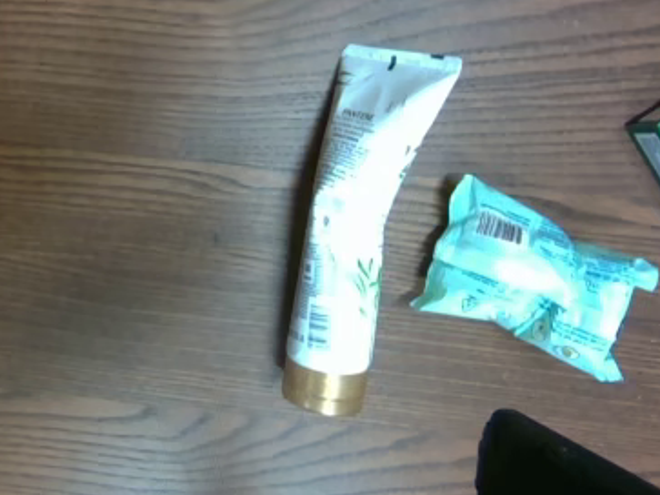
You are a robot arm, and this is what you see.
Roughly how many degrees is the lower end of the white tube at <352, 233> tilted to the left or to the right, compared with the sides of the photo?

Left by 12 degrees

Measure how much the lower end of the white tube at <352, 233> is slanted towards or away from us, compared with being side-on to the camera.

Away by 6 degrees

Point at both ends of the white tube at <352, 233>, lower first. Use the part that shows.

<312, 410> and <392, 49>

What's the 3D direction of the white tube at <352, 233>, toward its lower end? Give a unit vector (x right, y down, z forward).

(-0.21, 0.97, 0.13)

